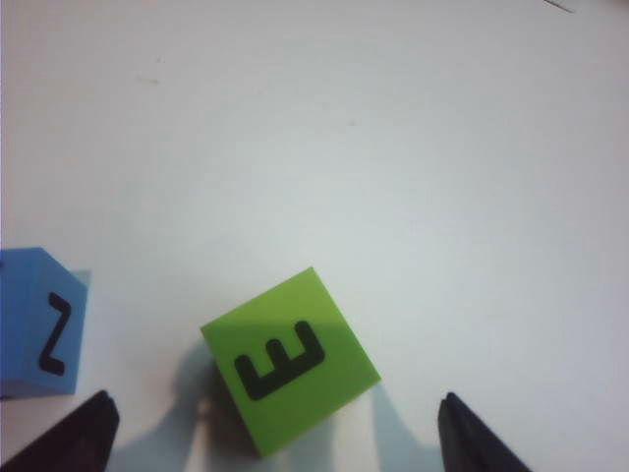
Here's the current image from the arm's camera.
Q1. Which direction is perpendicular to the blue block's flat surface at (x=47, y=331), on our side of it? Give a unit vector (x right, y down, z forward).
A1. [0.99, -0.07, 0.10]

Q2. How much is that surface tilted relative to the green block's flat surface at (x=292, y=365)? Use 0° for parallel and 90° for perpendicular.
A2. 89 degrees.

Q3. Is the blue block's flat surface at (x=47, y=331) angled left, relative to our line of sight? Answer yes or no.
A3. No.

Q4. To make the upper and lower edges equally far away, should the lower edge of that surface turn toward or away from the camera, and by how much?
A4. Turn it away from the camera by 5 degrees.

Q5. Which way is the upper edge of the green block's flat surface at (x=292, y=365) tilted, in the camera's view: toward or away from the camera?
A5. Away from the camera.

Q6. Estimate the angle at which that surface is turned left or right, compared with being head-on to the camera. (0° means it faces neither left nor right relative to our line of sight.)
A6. Right by 2 degrees.

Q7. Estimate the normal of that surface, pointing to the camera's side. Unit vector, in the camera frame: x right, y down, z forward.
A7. [0.07, -0.45, -0.89]

